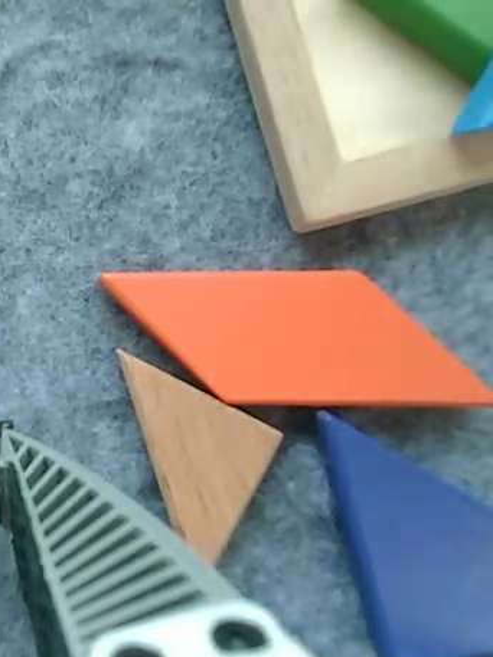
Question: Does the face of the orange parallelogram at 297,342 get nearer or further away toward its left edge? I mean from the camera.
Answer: nearer

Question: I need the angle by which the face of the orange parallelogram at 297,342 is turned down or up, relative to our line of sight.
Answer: up by 6°

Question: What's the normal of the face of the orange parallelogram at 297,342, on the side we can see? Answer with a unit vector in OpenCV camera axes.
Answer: [0.20, -0.11, -0.97]

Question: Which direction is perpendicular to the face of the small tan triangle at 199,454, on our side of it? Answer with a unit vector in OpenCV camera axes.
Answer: [0.21, -0.11, -0.97]

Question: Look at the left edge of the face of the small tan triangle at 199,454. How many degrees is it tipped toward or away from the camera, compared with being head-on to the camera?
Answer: toward by 8°

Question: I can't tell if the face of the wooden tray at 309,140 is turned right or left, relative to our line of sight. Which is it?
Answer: right

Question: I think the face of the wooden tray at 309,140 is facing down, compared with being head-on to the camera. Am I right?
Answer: no

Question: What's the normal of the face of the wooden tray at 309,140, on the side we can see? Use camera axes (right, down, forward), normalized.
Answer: [0.19, -0.10, -0.98]

